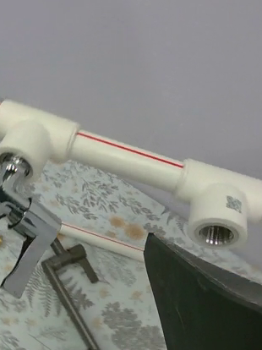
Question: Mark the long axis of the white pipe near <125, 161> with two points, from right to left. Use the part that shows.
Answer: <178, 179> and <73, 143>

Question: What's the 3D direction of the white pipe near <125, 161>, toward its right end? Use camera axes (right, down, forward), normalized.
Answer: [0.94, 0.34, 0.07]

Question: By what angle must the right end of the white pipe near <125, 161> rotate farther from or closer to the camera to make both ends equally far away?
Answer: Turn it 3° closer to the camera.

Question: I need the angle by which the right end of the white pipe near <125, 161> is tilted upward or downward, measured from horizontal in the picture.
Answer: 19° down.

